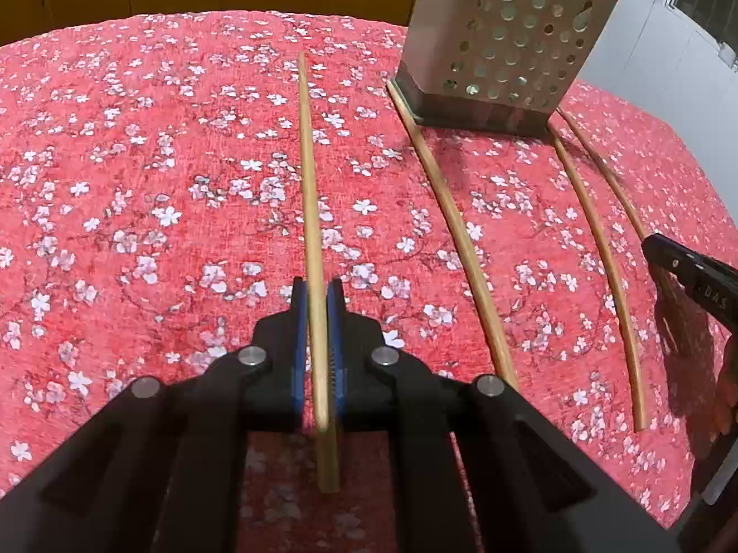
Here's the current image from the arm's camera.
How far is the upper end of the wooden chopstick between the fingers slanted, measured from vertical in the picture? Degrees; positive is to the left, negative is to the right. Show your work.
Ends: upper (301,52); lower (330,492)
Result: 4
